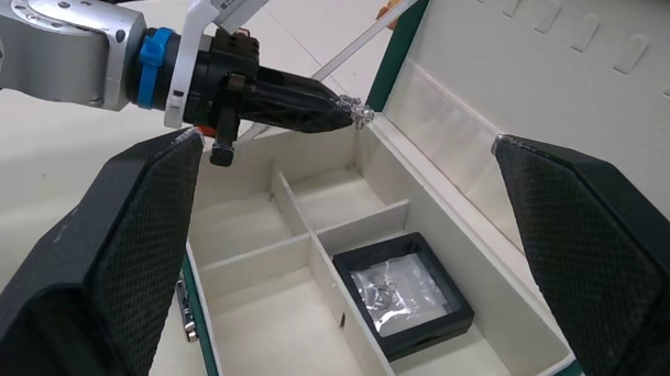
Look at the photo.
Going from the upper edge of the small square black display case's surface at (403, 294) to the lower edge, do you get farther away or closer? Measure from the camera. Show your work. Normal (right, down, forward): x=0.00, y=-0.65, z=-0.76
Result: closer
